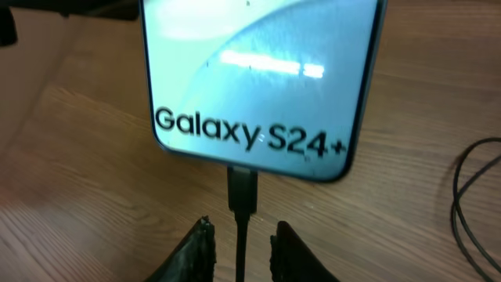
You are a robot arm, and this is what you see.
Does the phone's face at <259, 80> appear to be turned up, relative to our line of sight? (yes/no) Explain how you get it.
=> Normal (right, down, forward): x=-0.26, y=0.36, z=-0.89
Result: No.
